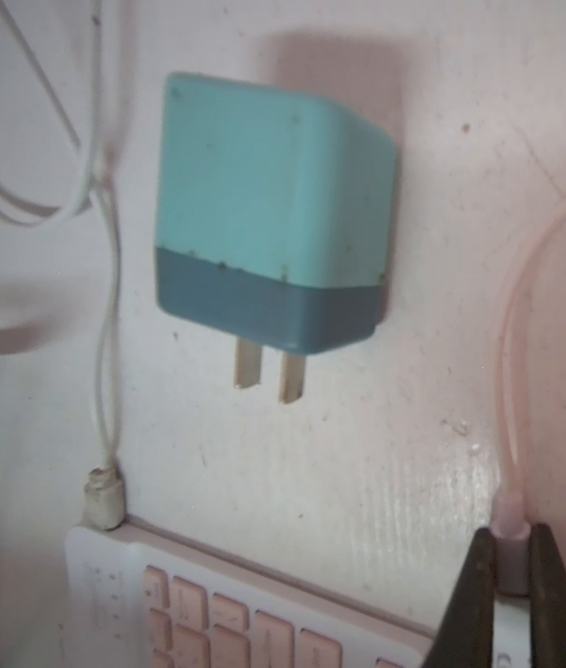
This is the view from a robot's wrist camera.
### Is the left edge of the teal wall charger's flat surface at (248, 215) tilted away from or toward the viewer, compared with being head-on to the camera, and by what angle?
away by 47°

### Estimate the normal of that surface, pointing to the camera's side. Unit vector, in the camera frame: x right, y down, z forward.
[-0.69, 0.15, -0.70]

